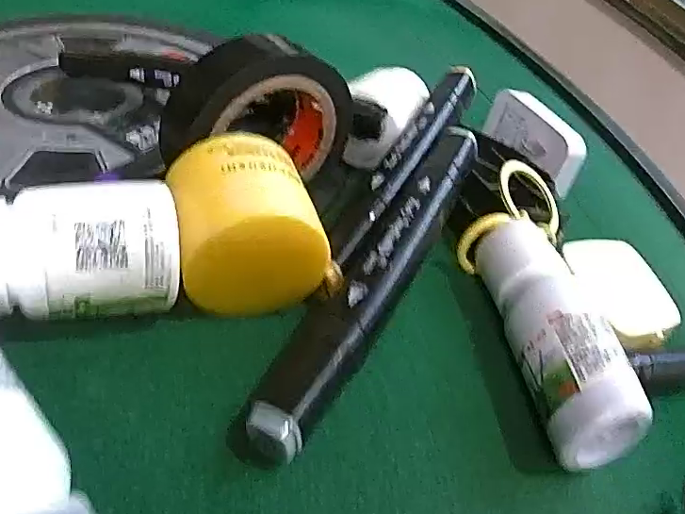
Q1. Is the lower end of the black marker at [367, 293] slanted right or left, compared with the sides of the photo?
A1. left

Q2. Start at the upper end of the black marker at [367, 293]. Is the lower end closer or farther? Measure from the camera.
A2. closer

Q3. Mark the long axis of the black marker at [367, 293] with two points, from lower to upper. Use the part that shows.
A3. [254, 451] and [466, 130]

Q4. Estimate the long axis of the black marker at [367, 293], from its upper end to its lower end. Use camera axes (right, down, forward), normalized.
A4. x=-0.44, y=0.56, z=-0.70

